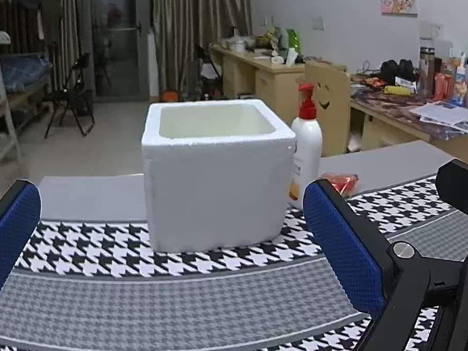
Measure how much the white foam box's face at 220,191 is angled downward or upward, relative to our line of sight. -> 33° down
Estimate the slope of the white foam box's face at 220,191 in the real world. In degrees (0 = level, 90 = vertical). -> 88°
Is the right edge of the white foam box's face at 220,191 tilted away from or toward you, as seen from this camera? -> Away
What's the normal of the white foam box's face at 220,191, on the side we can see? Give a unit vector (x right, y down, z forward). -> (0.19, 0.49, -0.85)
